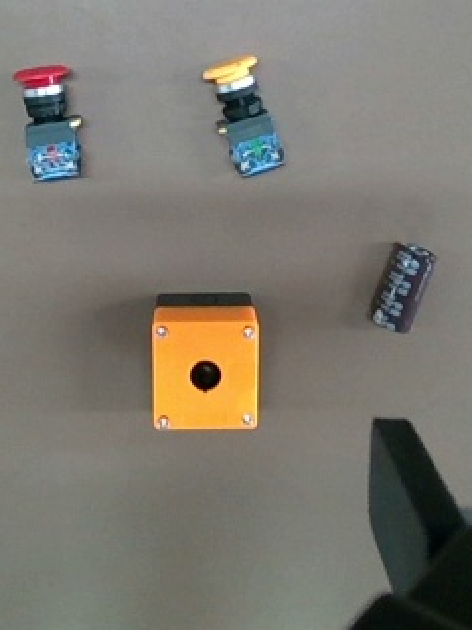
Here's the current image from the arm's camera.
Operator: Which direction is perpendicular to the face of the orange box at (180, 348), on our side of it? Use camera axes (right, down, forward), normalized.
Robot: [0.05, 0.31, -0.95]
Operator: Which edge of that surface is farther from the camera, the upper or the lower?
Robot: lower
